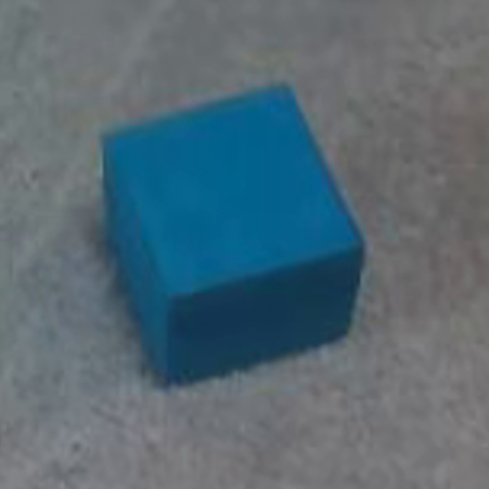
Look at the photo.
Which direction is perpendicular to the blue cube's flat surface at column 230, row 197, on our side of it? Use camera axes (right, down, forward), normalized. x=-0.01, y=-0.49, z=-0.87
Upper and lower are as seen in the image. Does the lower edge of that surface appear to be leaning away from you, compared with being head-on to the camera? No.
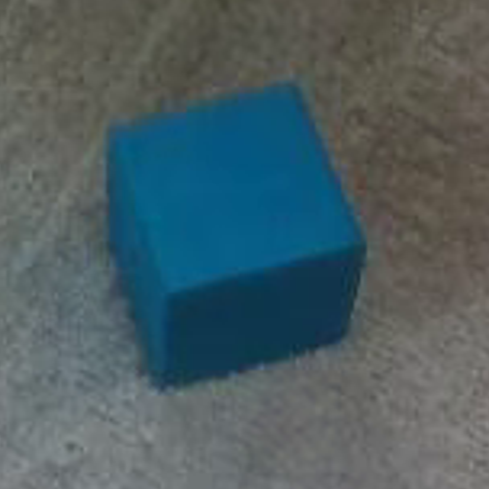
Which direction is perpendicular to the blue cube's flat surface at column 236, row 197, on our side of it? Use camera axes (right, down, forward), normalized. x=0.00, y=-0.52, z=-0.86
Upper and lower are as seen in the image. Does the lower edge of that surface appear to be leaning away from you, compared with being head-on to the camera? No.
